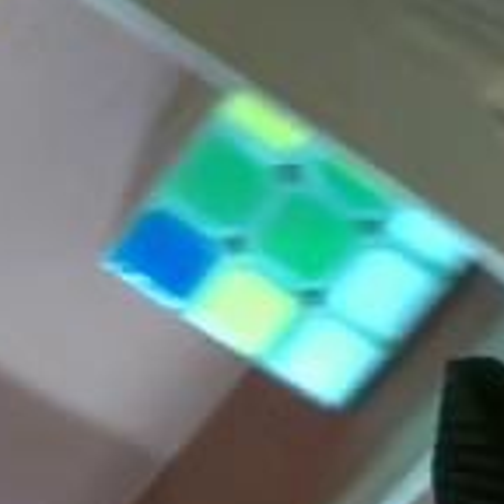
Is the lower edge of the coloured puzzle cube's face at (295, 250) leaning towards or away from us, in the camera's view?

away

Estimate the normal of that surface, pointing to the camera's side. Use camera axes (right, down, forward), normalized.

[-0.04, 0.46, -0.88]

